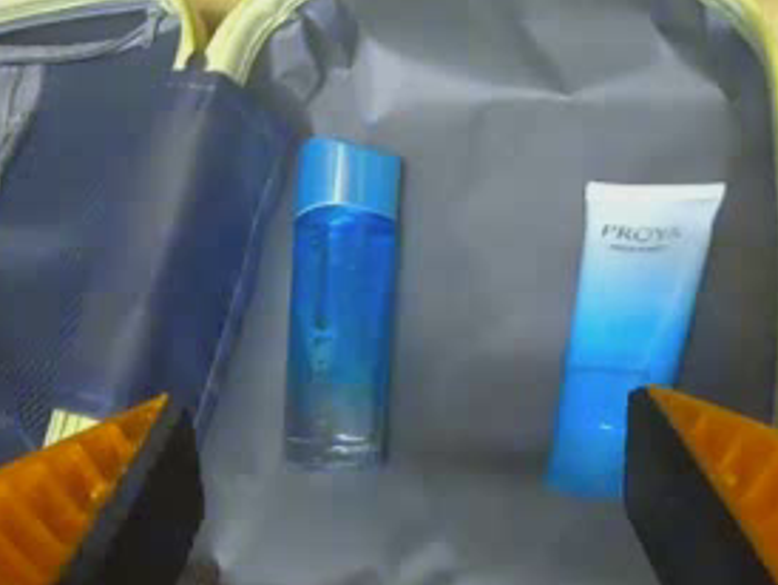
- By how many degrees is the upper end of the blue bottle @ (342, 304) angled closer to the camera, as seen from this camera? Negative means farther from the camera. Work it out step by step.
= Ends: upper (351, 139); lower (333, 468)
Axis, lower to upper (right, down, forward): x=0.03, y=-0.96, z=0.28
Result: -16
